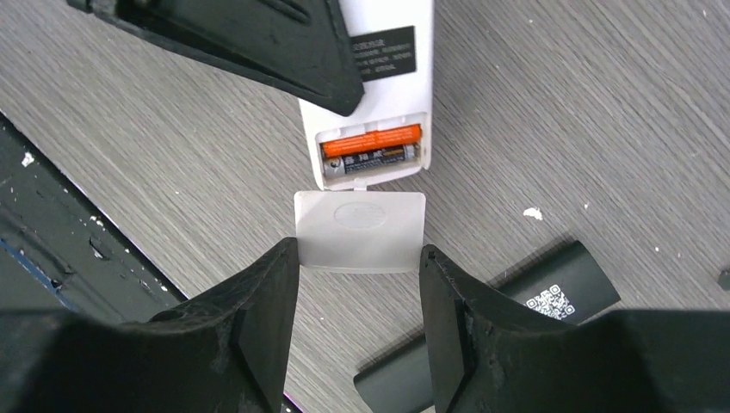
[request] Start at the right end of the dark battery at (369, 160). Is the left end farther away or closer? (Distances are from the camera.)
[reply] closer
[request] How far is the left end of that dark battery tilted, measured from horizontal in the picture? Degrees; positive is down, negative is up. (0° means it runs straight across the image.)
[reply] 12
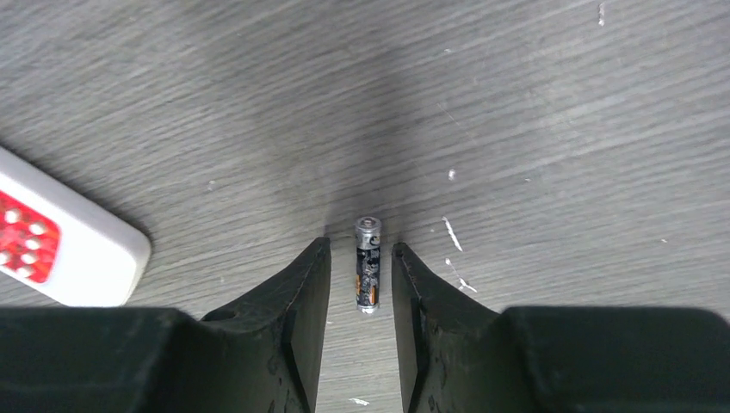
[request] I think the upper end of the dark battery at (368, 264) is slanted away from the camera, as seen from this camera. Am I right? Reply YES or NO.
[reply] NO
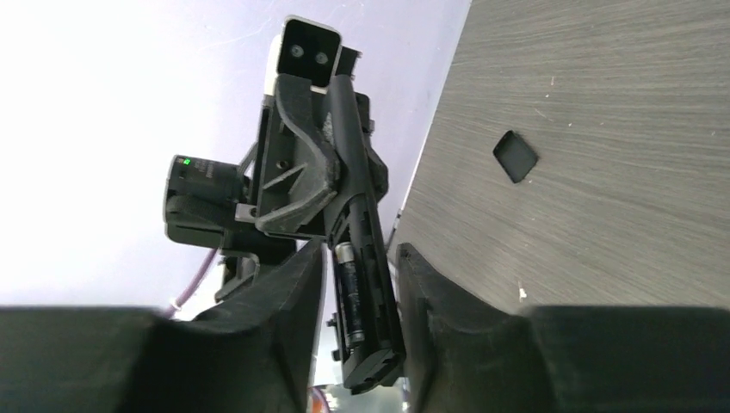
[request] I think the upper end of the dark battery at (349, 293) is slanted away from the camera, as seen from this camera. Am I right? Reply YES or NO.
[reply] YES
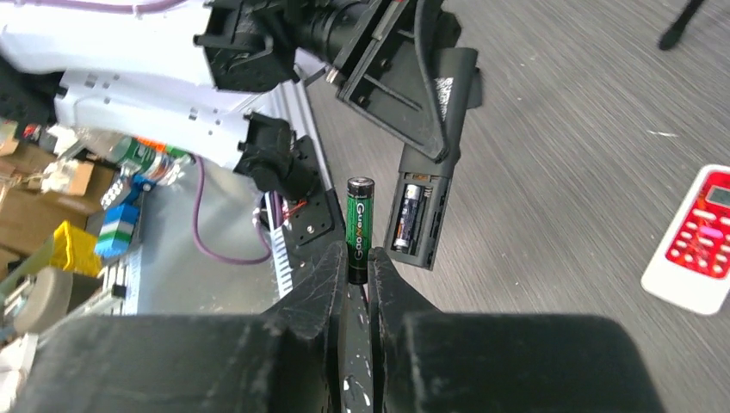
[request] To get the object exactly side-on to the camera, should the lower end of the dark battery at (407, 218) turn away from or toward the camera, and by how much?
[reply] turn it 4° away from the camera
